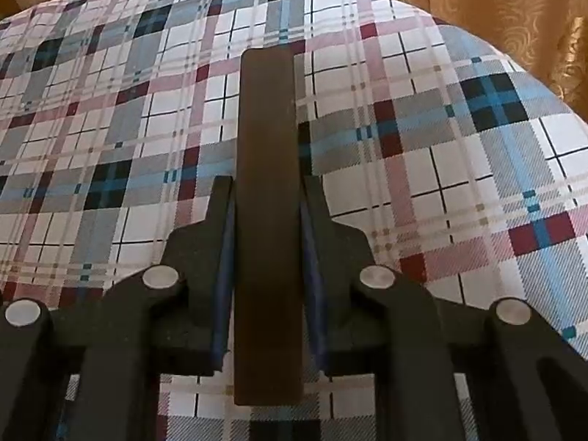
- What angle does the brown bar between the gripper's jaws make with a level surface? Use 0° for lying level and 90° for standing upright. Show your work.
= Ends: lower column 270, row 406; upper column 265, row 46
Axis, upper to lower (right, down, forward): x=0.04, y=0.97, z=-0.22
Up: x=-0.27, y=-0.43, z=-0.86
Result: 13°.
